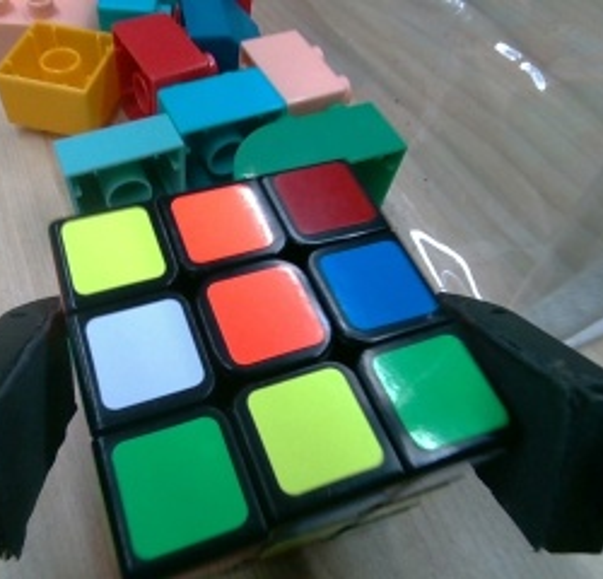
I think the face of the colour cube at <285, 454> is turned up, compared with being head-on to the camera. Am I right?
yes
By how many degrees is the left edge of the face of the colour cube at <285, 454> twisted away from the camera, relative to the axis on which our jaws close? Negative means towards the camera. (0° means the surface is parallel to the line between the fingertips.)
-3
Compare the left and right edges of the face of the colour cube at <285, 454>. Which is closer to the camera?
the left edge
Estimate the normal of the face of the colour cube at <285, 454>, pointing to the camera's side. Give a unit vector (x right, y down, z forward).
x=0.21, y=-0.52, z=-0.83
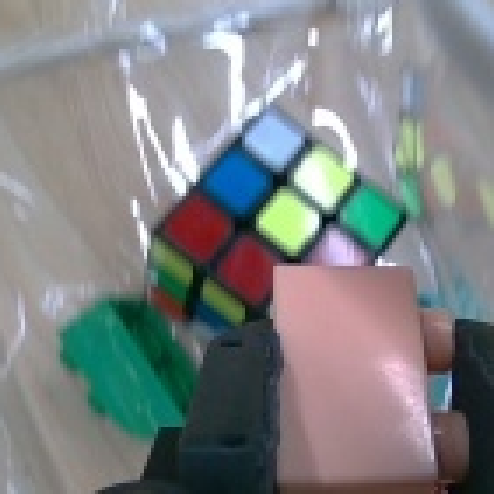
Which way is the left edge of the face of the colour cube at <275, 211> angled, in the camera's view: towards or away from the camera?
towards the camera
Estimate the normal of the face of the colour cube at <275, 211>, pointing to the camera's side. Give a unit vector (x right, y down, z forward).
x=0.15, y=-0.33, z=-0.93
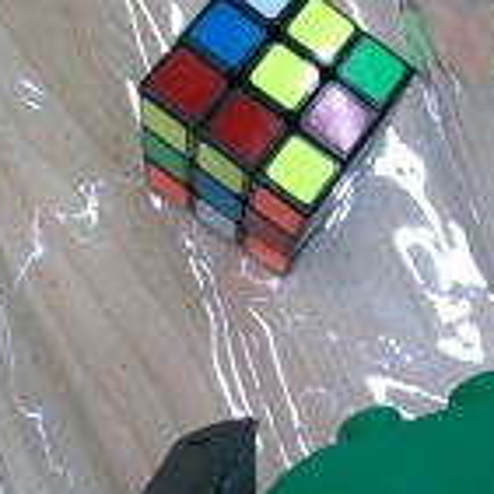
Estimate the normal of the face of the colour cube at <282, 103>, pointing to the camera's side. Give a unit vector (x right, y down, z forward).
x=0.08, y=-0.30, z=-0.95
